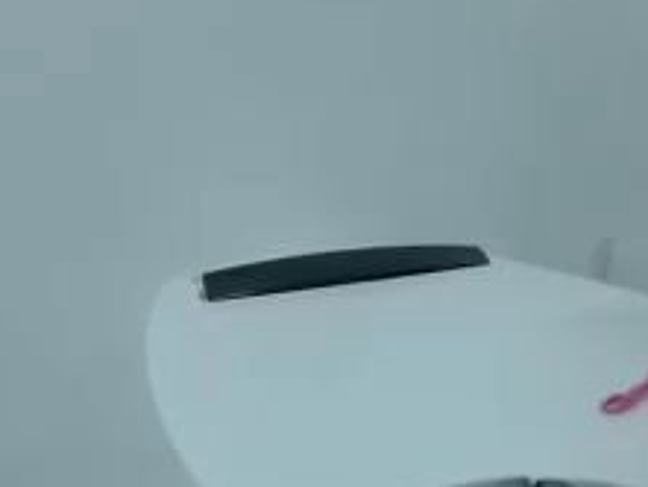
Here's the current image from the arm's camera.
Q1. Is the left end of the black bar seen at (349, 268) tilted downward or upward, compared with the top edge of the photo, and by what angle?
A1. 7 deg down.

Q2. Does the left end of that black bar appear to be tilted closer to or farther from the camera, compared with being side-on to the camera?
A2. Closer.

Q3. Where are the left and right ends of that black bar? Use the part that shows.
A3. (202, 286) and (487, 251)

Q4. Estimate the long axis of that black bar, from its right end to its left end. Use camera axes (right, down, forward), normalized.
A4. x=-0.93, y=0.08, z=-0.35

